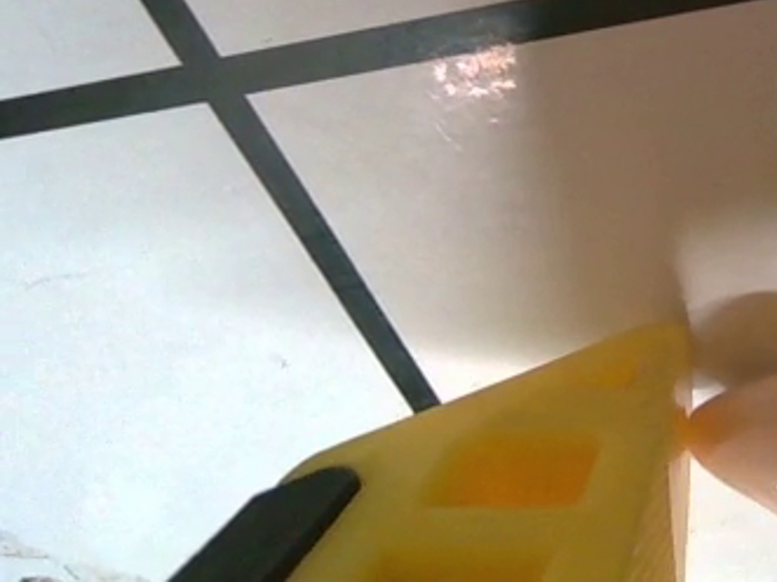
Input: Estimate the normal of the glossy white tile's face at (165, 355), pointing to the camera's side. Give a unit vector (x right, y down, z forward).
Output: [-0.34, 0.72, -0.61]
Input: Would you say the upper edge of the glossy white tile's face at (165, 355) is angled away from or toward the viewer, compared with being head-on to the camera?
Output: Toward the viewer.
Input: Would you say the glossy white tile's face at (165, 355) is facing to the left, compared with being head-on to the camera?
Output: Yes.
